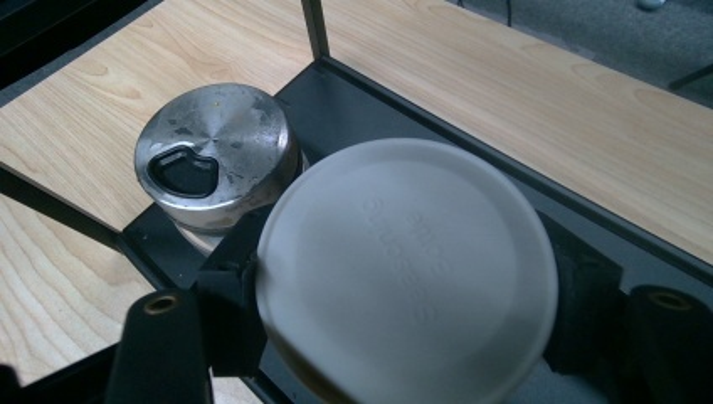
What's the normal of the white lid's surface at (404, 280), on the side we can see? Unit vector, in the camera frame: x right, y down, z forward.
x=-0.05, y=-0.48, z=-0.88
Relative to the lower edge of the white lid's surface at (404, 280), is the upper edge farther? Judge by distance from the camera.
yes
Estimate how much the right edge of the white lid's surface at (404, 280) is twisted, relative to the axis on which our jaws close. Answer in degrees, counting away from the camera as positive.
-3
